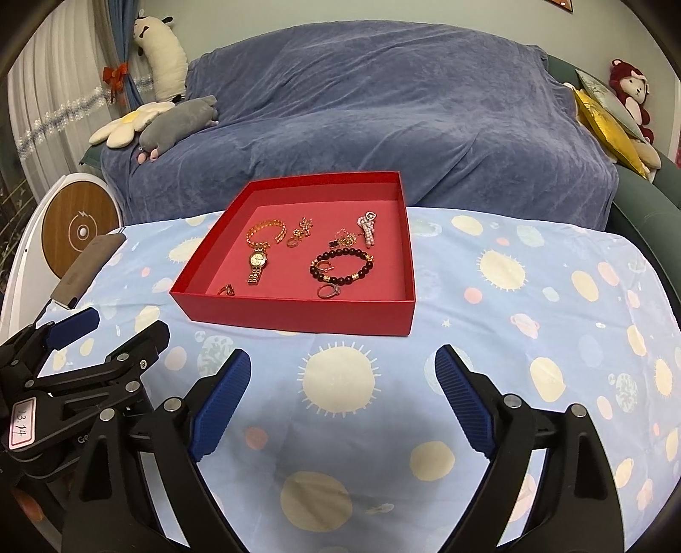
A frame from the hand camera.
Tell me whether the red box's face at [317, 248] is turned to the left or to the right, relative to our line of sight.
to the left

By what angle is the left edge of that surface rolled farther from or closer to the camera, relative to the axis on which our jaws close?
farther from the camera by 6 degrees

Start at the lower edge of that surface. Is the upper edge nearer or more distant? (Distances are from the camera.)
more distant

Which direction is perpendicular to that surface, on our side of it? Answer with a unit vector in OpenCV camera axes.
x=-0.11, y=-0.69, z=-0.72

